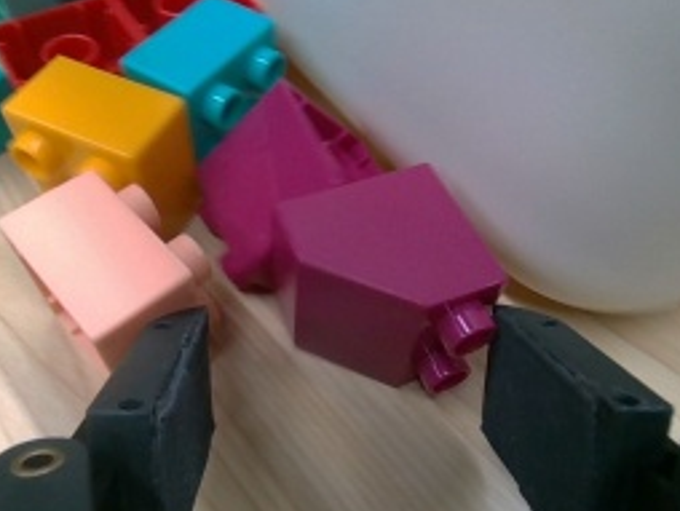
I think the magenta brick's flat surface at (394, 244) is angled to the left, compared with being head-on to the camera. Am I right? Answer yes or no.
No.
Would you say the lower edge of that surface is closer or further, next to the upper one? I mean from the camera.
Closer.
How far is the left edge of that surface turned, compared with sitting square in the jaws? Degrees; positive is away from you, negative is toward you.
-2
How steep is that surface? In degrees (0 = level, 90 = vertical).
1 degree.
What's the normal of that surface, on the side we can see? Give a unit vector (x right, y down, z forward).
[0.10, -0.59, -0.80]
